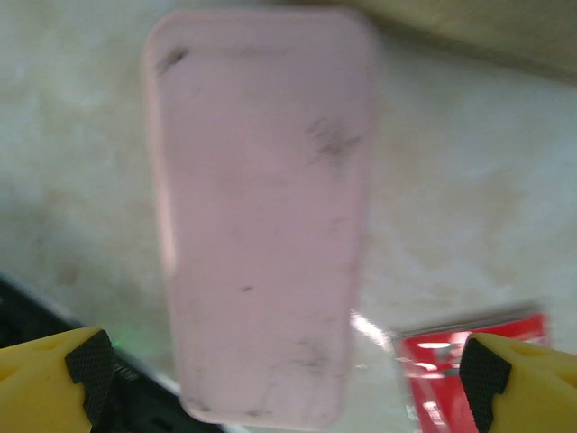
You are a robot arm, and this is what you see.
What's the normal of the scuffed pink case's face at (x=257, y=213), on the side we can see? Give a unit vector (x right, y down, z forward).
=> (-0.07, 0.34, -0.94)
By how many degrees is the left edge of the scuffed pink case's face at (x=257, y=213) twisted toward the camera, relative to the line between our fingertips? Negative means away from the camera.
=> -4
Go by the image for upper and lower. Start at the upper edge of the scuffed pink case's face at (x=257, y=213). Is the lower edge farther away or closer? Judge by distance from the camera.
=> Farther away
